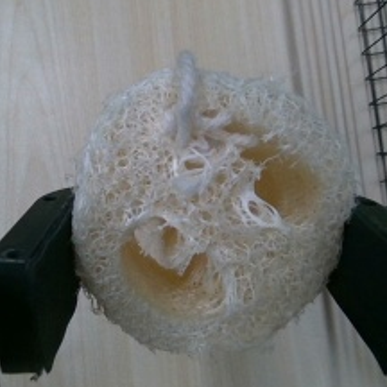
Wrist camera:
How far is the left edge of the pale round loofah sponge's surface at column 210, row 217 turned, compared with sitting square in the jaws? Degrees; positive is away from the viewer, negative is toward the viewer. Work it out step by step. Normal (right, down, forward): x=0.15, y=0.18, z=-0.97
Line between the fingertips: x=1.00, y=0.00, z=0.08
Result: -4
